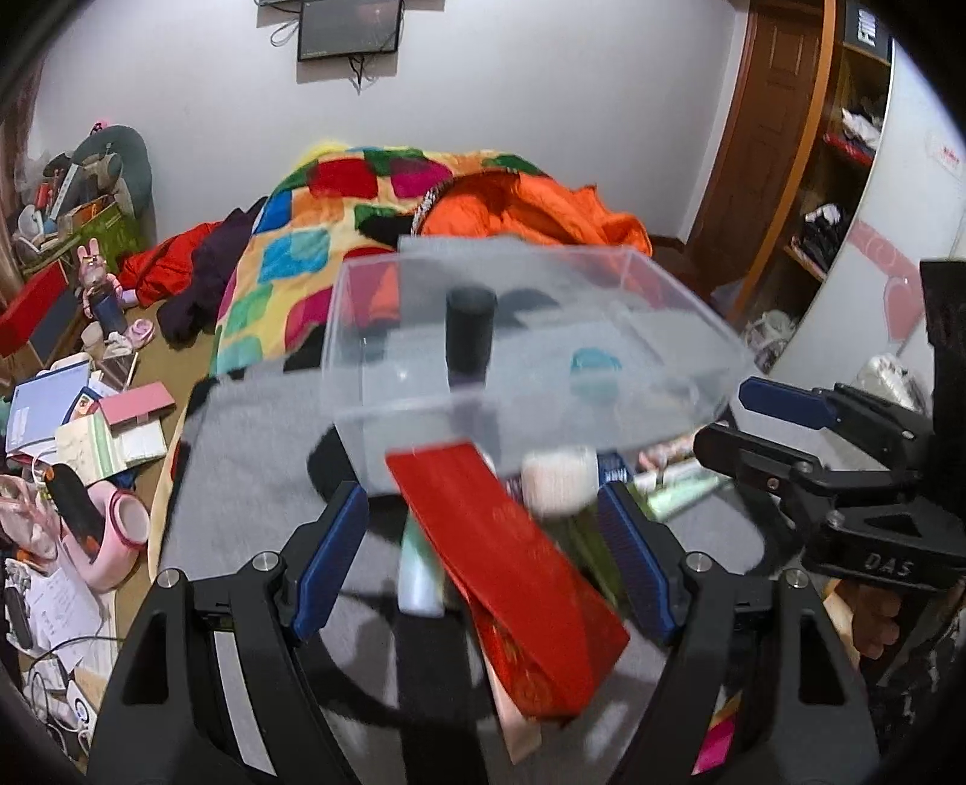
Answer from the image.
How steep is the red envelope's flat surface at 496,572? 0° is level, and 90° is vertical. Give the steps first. Normal (right, down, forward): [0.44, -0.78, -0.45]
Up: [0.07, -0.74, -0.67]
Result: 25°
